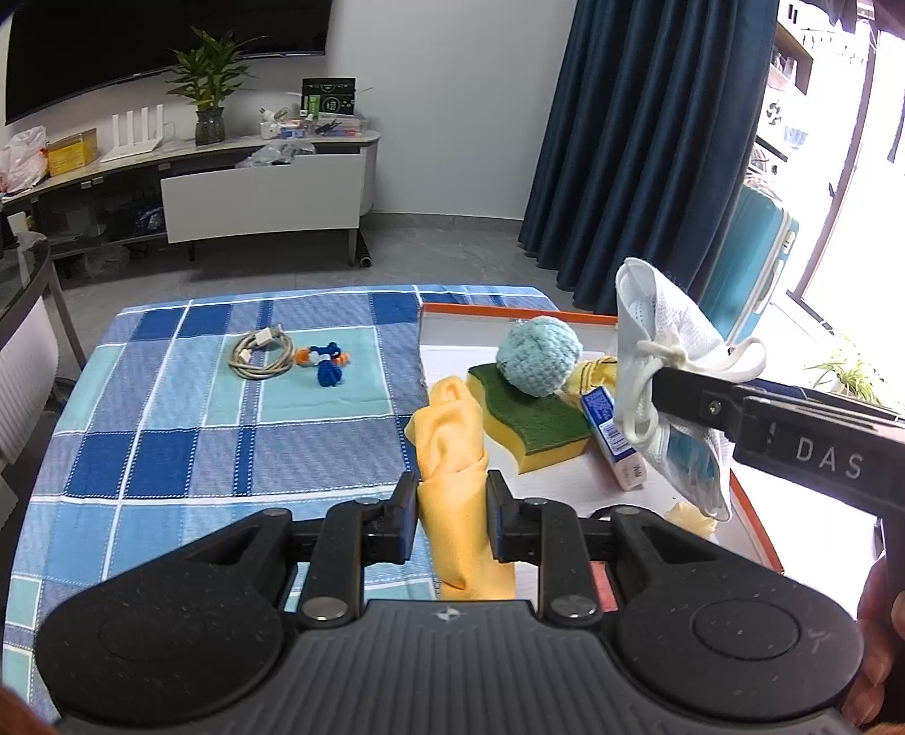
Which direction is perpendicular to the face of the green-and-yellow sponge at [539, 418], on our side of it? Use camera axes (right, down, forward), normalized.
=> (0.14, -0.75, -0.65)
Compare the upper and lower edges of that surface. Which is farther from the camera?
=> The upper edge
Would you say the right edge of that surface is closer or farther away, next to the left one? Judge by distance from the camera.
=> Farther away
